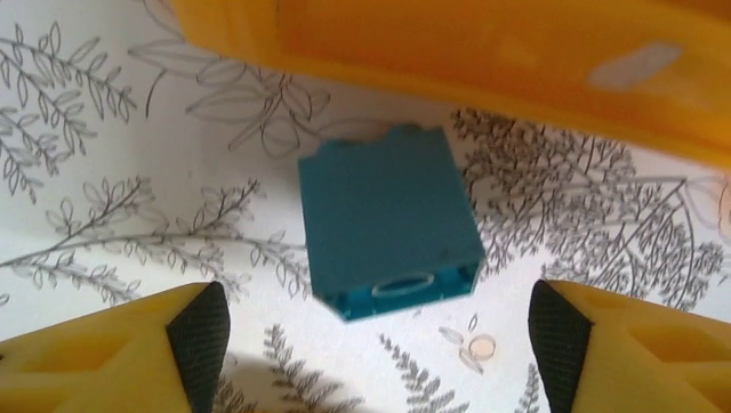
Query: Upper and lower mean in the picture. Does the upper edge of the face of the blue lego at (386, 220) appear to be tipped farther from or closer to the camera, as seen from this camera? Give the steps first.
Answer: Normal (right, down, forward): x=-0.15, y=-0.41, z=-0.90
Result: farther from the camera
